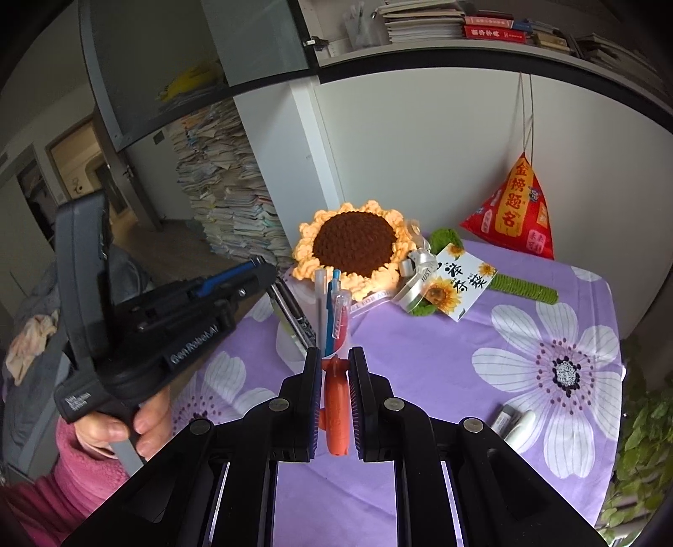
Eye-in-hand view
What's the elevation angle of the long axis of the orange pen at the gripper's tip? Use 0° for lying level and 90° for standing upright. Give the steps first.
Ends: upper (333, 355); lower (339, 455)
Axis, lower to upper (right, down, forward): (-0.06, -0.97, 0.22)
Up: (-0.24, -0.73, -0.64)
Result: 36°
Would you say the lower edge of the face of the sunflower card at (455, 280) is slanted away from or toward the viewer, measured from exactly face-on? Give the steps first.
Normal (right, down, forward): (-0.23, -0.64, -0.73)
Result: Toward
